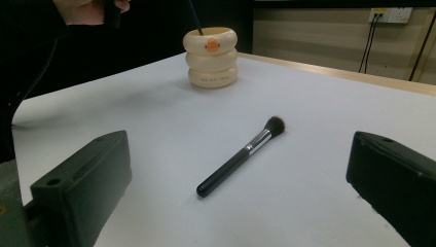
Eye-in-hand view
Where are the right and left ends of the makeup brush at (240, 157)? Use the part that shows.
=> (282, 120) and (198, 194)
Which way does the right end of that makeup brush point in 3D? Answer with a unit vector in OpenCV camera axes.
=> (0.67, -0.45, 0.59)
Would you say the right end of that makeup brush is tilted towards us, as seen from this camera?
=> Nope
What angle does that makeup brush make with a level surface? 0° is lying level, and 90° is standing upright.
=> 1°
